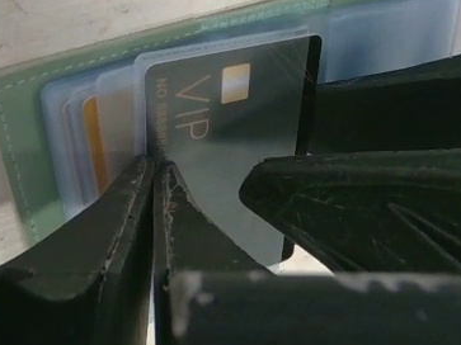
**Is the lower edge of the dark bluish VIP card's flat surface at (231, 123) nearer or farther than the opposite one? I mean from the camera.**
Farther.

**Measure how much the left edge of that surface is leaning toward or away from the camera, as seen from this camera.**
Toward the camera by 32 degrees.

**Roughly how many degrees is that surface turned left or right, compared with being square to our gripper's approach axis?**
Right by 26 degrees.

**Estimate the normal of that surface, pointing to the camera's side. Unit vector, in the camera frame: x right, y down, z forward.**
[0.47, 0.50, -0.73]

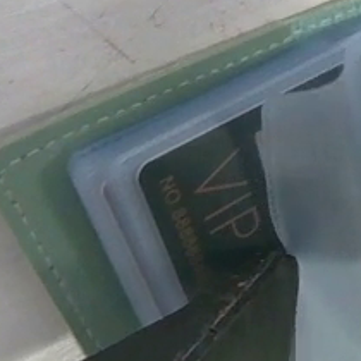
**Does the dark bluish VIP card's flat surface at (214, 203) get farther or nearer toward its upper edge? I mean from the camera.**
Nearer.

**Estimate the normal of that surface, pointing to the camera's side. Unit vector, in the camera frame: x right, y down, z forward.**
[0.37, 0.39, -0.84]

